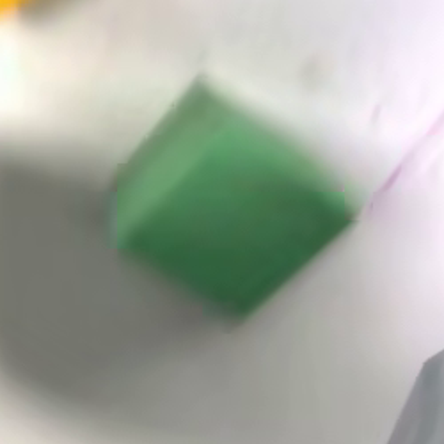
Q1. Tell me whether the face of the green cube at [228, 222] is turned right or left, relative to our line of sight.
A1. Right

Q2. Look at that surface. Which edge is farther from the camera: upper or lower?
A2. Lower

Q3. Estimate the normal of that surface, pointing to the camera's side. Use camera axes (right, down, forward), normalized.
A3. (0.18, 0.38, -0.91)

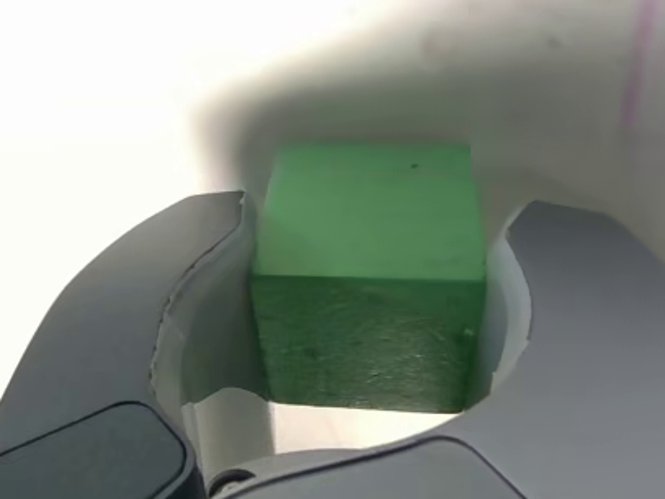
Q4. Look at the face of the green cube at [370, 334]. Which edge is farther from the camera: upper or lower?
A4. Lower

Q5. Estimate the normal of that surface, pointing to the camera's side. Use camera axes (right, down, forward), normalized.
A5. (-0.09, 0.56, -0.82)

